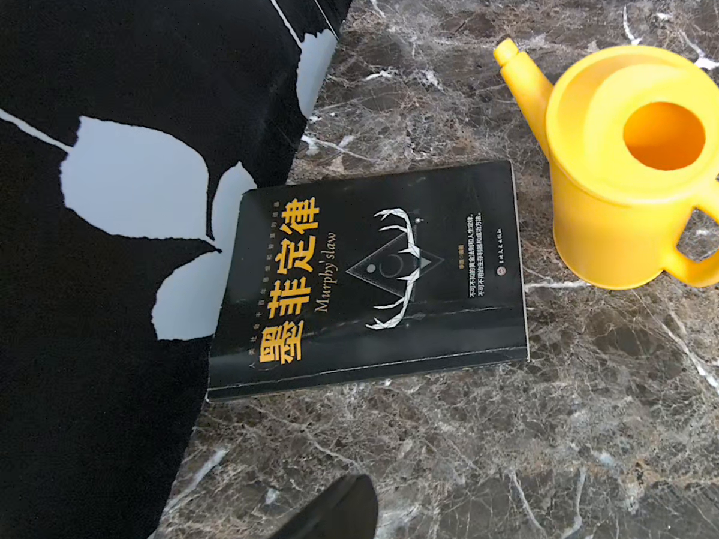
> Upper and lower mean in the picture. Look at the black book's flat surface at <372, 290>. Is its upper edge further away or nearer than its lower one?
further away
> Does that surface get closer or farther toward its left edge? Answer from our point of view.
farther
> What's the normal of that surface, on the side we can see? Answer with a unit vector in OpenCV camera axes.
(-0.43, -0.39, -0.82)
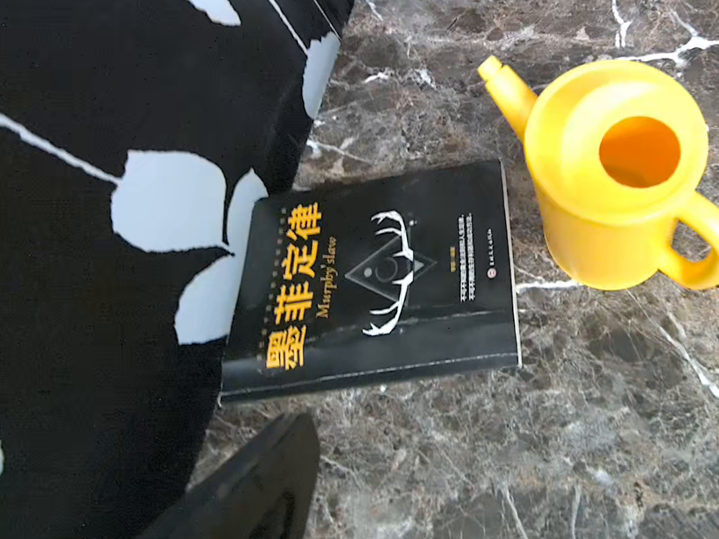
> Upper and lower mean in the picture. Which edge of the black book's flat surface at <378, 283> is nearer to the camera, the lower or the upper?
lower
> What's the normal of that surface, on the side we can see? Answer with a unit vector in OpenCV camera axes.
(-0.44, -0.32, -0.84)
